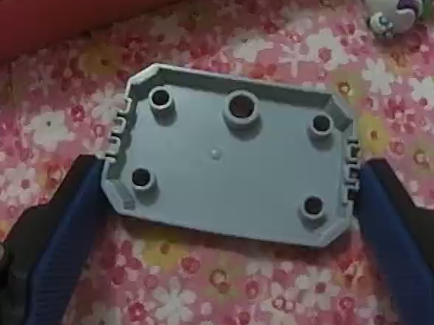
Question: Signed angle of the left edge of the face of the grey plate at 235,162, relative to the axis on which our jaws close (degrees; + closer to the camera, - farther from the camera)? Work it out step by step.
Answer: Normal (right, down, forward): x=-0.01, y=-0.28, z=-0.96
Line between the fingertips: x=1.00, y=0.01, z=-0.01
Result: 0

